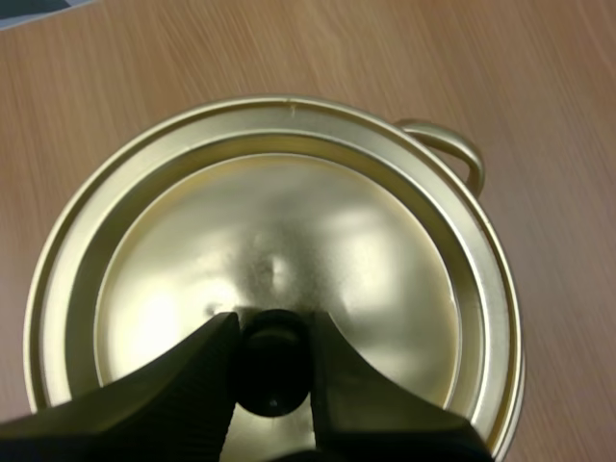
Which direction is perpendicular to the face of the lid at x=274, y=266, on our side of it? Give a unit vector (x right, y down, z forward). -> x=-0.01, y=-0.06, z=-1.00
